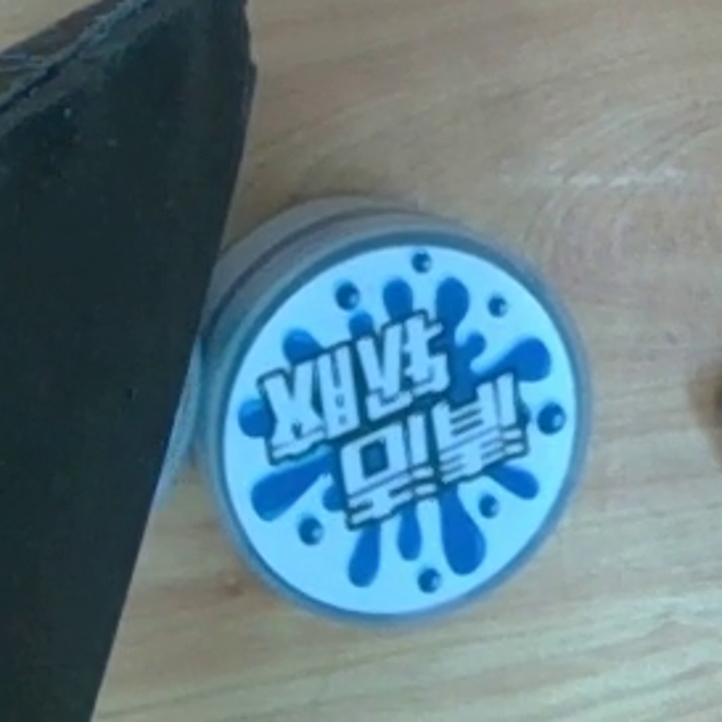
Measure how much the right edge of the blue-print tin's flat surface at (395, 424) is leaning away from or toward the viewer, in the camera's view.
11° away
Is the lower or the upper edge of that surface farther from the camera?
lower
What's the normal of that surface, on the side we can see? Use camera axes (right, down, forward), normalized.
[0.18, 0.14, -0.97]
